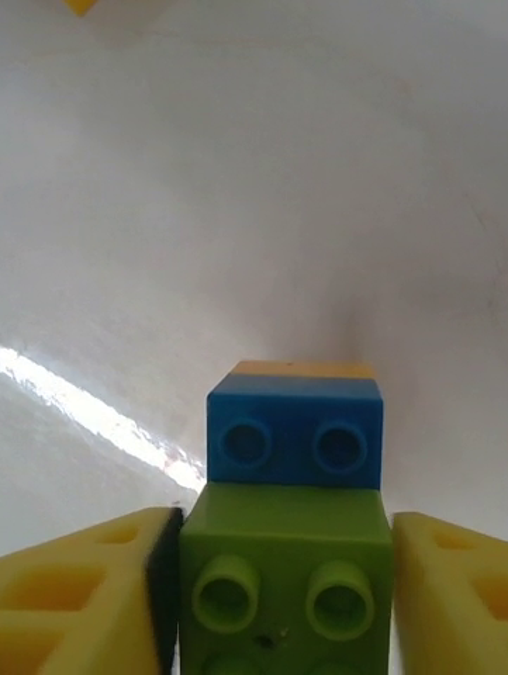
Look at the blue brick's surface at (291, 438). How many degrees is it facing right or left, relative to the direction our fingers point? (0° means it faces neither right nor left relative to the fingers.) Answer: 5 degrees left
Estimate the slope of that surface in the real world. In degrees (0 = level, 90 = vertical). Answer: 4 degrees
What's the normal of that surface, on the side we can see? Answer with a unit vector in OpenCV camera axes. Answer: [-0.13, 0.04, -0.99]
